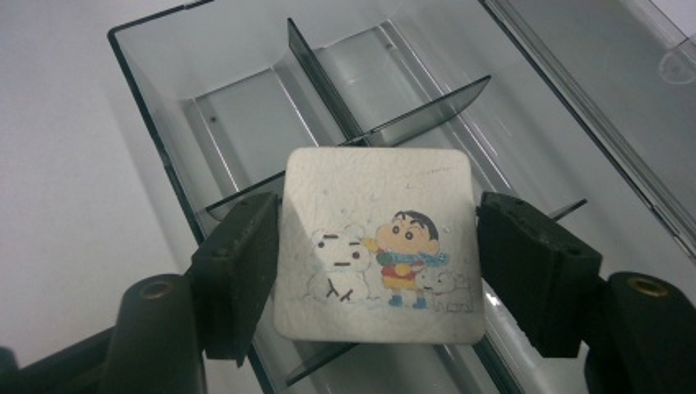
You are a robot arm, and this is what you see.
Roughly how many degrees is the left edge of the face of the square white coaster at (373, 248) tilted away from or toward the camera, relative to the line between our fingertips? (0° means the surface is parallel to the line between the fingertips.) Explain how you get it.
Normal (right, down, forward): (-0.07, -0.26, -0.96)
Line between the fingertips: (1.00, 0.01, 0.01)
Result: 4° away from the camera
